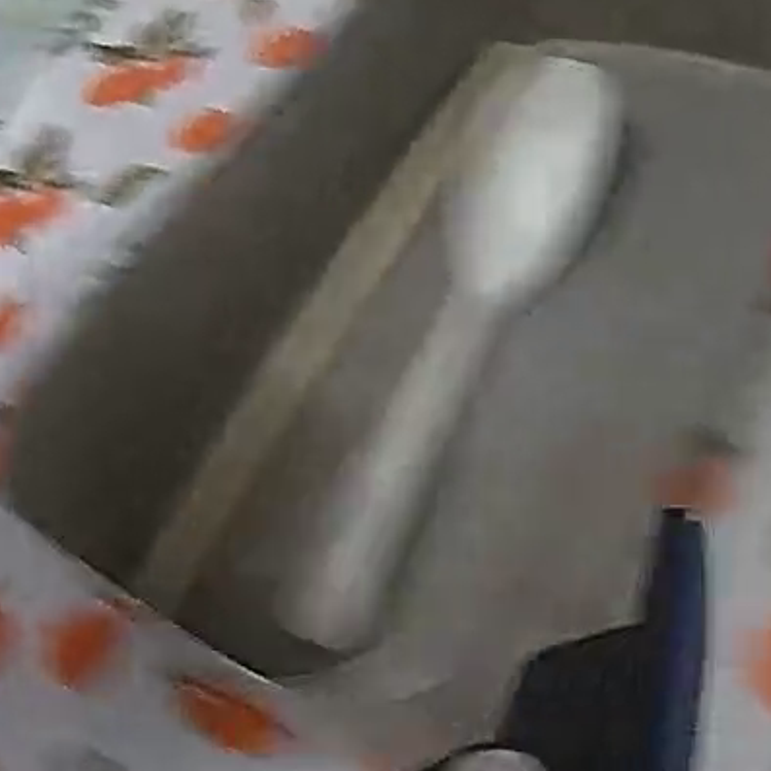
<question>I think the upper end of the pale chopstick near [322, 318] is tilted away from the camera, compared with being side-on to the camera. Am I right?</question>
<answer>Yes</answer>
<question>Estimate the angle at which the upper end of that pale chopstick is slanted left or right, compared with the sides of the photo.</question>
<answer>Right by 33°</answer>
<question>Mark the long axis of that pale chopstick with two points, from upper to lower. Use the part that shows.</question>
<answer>[514, 40] and [147, 605]</answer>
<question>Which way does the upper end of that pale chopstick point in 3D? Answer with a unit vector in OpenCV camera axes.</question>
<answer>[0.49, -0.80, 0.35]</answer>
